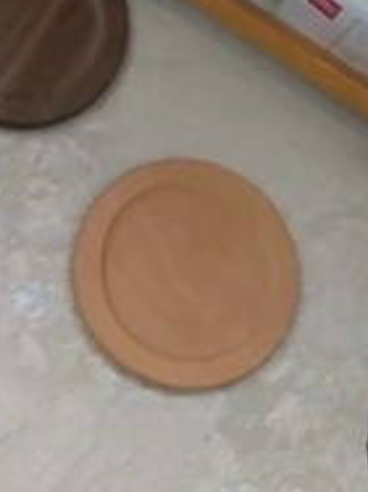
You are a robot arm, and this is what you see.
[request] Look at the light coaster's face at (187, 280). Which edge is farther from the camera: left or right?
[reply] Right.
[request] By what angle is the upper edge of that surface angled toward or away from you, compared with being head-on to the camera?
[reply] Away by 12°.
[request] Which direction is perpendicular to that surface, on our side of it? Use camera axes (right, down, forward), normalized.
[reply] (0.26, -0.23, -0.94)
